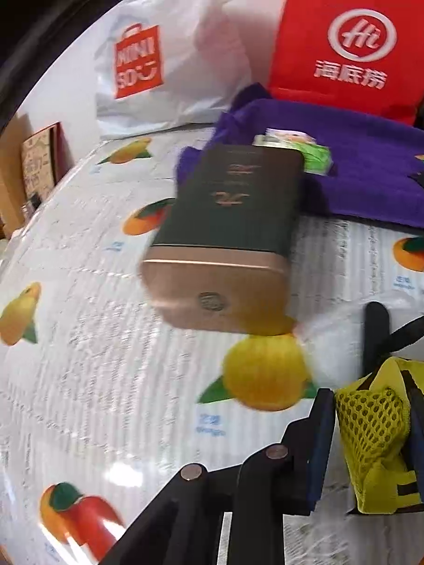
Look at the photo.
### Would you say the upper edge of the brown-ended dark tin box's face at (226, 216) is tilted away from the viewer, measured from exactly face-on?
yes

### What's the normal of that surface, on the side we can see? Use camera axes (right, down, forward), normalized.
[-0.17, -0.60, -0.78]

